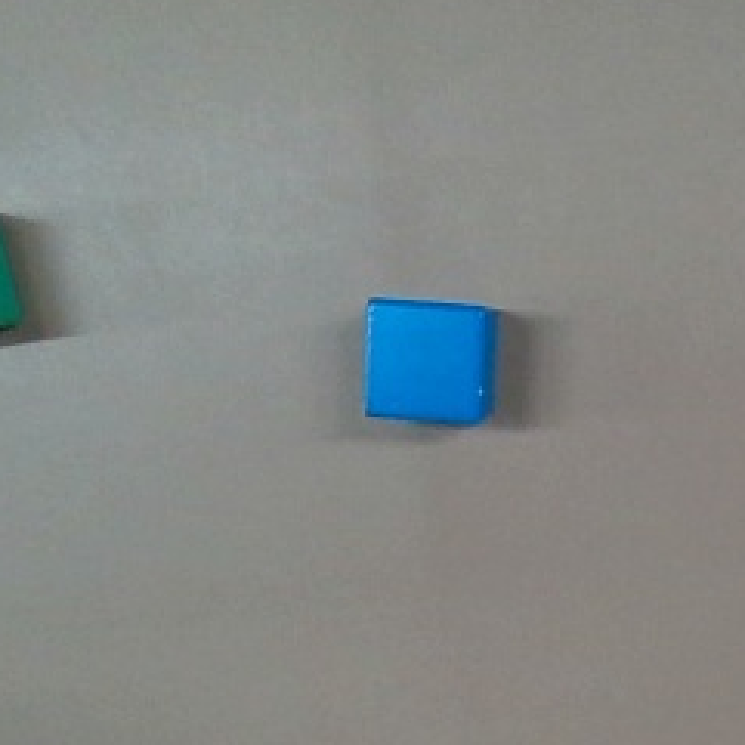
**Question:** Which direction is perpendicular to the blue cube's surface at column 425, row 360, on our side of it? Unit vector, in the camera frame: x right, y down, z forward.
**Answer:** x=-0.27, y=-0.01, z=-0.96

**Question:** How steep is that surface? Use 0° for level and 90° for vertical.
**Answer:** 3 deg

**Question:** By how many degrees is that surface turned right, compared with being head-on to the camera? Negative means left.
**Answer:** -13

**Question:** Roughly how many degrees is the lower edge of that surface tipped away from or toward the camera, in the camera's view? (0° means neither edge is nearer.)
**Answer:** 1 deg toward

